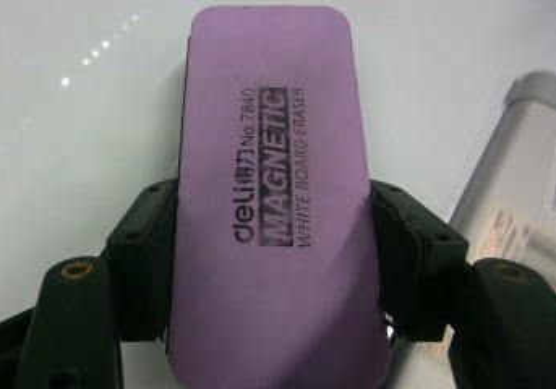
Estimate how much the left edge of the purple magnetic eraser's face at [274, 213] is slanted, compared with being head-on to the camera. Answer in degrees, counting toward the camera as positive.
6
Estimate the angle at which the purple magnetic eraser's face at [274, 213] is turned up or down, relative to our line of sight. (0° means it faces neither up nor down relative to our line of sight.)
15° up
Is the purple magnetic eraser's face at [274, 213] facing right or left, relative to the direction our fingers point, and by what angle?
1° left
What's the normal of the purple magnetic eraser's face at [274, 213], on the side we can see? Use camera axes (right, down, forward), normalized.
x=0.10, y=-0.31, z=-0.95
